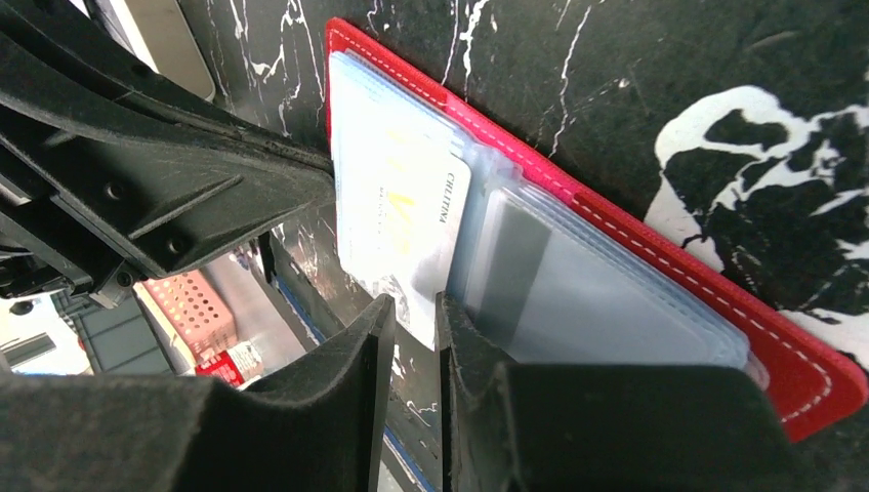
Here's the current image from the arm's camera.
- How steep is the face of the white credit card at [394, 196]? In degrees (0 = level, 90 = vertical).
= 1 degree.
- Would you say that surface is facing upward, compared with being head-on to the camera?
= Nope.
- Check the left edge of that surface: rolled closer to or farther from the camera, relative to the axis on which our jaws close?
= Farther.
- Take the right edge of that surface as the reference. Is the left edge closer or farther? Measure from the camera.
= Farther.
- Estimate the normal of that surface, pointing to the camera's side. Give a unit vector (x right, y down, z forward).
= [-0.75, 0.39, -0.53]
